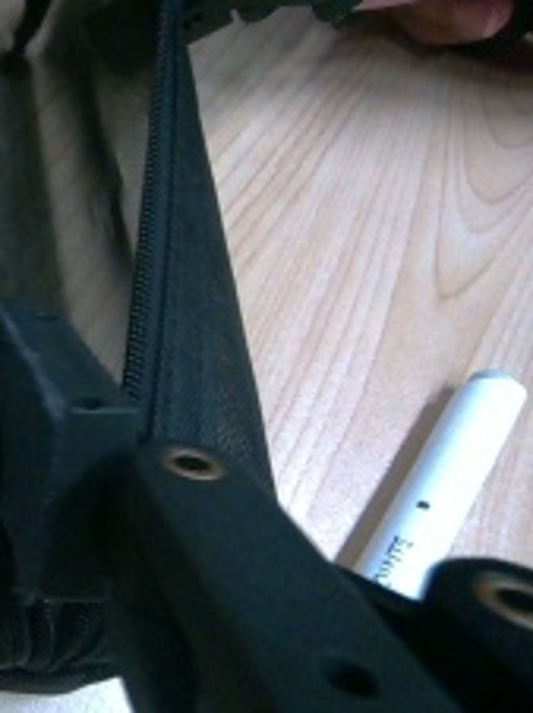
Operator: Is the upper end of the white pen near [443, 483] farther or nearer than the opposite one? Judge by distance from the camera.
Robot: farther
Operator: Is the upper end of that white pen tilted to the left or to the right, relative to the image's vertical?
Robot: right
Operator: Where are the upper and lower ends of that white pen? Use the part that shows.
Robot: [505, 374] and [385, 587]
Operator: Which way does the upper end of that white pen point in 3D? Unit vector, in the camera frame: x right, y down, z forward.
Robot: x=0.42, y=-0.63, z=0.65
